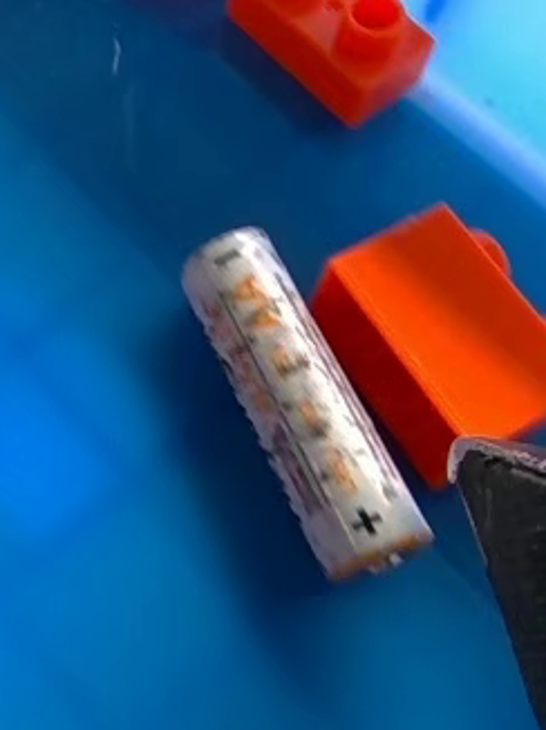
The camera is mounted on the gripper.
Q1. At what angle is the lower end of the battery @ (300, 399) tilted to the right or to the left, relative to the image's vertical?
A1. 26 degrees to the right

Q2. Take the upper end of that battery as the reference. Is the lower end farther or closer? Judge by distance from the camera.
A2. Closer

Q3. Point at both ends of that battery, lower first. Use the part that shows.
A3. (384, 569) and (219, 237)

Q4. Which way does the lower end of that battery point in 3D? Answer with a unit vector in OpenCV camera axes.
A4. (0.42, 0.87, -0.26)

